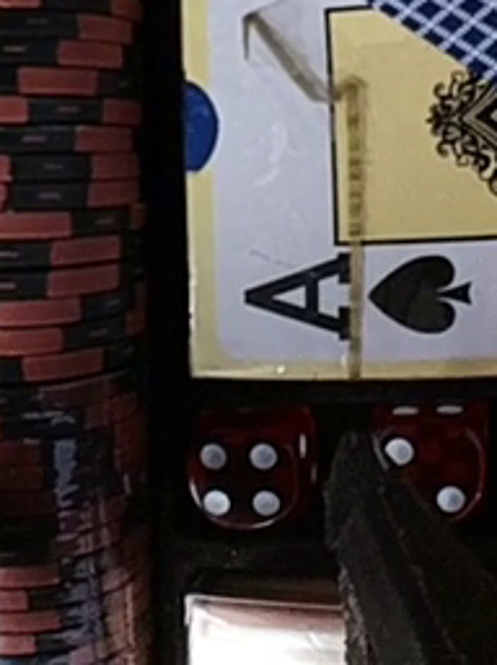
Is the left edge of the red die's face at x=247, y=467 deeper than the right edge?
yes
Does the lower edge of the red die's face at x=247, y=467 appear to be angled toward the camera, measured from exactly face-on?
no
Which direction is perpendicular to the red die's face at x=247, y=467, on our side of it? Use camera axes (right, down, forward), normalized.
(-0.14, 0.23, -0.96)
